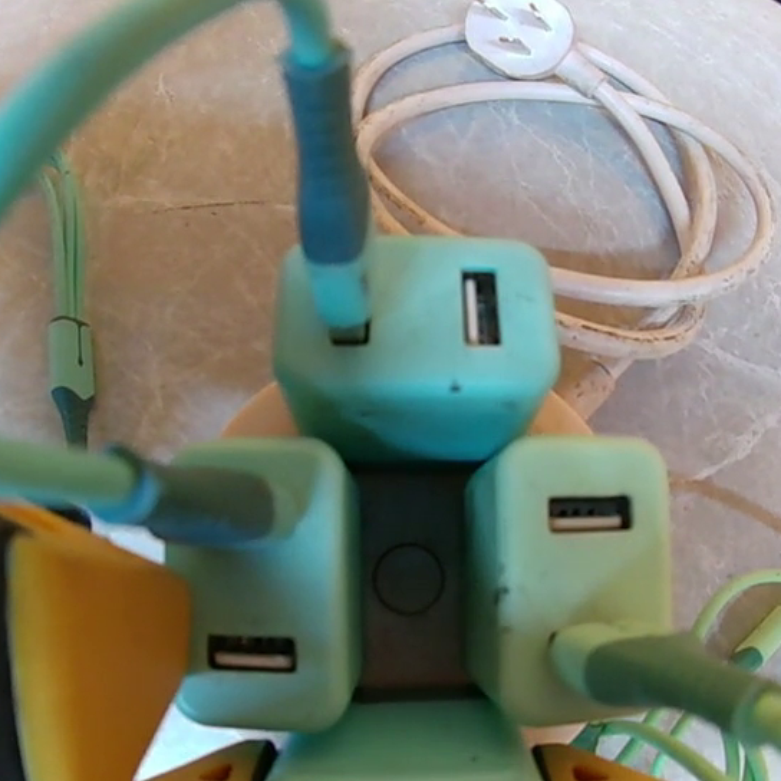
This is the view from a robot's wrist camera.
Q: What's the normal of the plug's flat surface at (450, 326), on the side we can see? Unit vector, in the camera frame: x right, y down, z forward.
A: (-0.01, -0.31, -0.95)
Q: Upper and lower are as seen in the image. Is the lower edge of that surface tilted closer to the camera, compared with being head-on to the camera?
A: Yes.
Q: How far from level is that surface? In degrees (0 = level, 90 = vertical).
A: 4 degrees.
